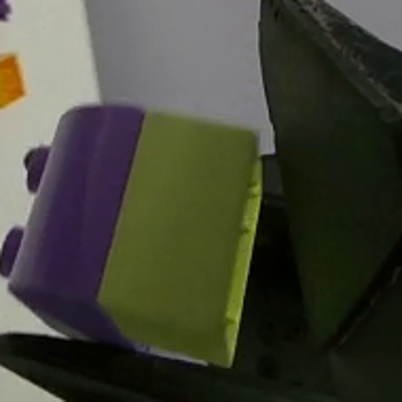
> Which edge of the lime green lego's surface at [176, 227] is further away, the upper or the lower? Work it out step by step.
Normal (right, down, forward): x=-0.12, y=-0.24, z=-0.96
Result: The upper edge
